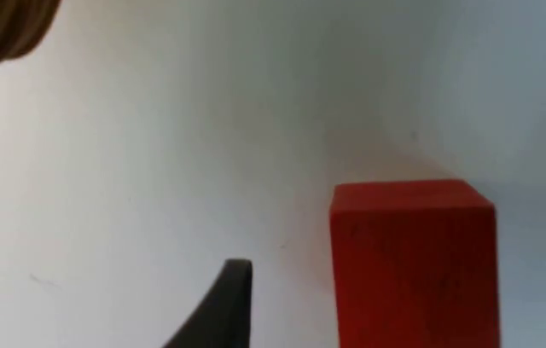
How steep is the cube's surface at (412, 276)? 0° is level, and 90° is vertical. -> 1°.
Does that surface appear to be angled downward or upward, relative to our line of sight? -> Downward.
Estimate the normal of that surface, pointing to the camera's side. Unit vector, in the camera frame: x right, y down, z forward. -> x=-0.16, y=0.11, z=-0.98
